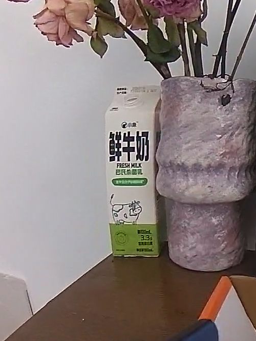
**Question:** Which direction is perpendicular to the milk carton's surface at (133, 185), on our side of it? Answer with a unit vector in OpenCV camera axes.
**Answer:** x=-0.30, y=0.16, z=-0.94

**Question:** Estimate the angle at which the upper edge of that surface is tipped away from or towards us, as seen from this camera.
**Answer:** 12° towards us

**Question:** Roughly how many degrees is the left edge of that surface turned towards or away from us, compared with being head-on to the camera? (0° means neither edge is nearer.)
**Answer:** 17° away from us

